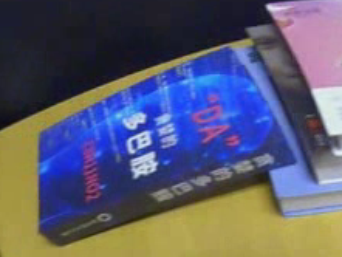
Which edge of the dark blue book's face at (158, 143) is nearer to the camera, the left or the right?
right
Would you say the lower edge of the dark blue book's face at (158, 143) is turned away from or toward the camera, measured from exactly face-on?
toward
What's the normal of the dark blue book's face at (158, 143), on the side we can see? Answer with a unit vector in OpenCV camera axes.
x=-0.49, y=-0.60, z=-0.63
